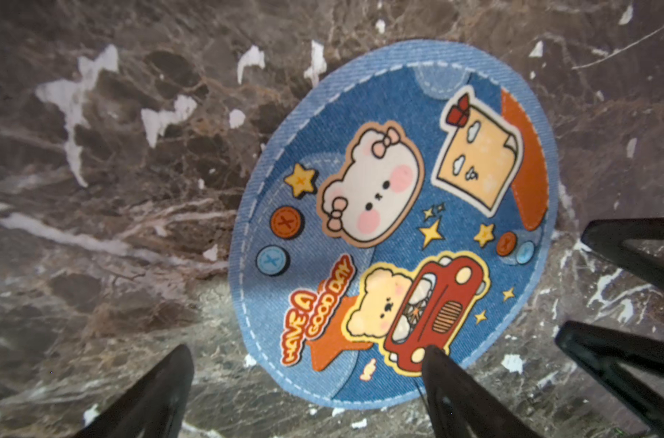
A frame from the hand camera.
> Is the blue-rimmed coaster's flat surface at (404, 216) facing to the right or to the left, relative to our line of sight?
to the right
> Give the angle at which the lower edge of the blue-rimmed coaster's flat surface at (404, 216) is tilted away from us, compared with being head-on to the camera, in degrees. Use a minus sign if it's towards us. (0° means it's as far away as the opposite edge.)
20
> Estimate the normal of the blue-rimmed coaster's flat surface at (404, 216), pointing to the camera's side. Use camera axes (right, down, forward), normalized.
[0.31, 0.29, -0.90]
